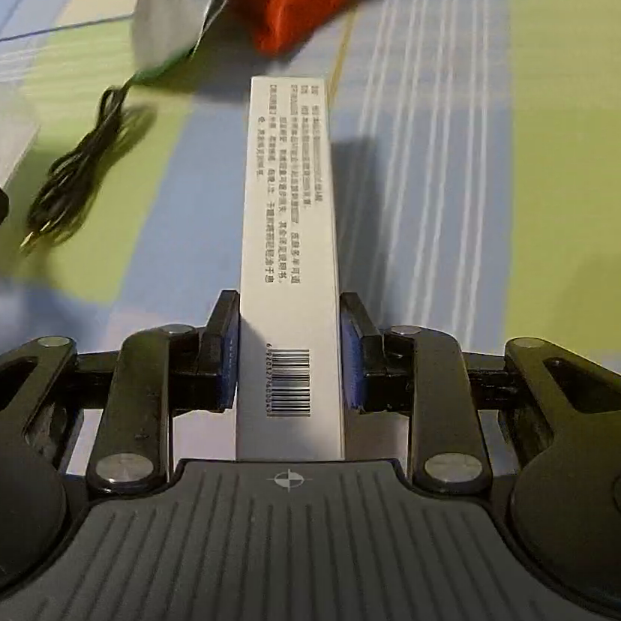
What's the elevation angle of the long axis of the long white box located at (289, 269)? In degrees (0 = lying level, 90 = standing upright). 2 degrees
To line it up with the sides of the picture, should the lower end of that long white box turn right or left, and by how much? Turn it 1 degree left
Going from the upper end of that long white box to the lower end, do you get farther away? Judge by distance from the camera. No
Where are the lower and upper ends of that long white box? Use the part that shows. (292, 460) and (286, 76)
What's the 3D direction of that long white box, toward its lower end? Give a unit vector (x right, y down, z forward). (0.03, 0.93, -0.36)
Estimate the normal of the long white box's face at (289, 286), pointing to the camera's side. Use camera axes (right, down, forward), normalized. (-0.01, -0.36, -0.93)
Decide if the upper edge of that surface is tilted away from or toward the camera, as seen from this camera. Away
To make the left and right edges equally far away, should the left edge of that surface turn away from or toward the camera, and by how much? Turn it 3 degrees toward the camera
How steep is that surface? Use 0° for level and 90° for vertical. 18 degrees
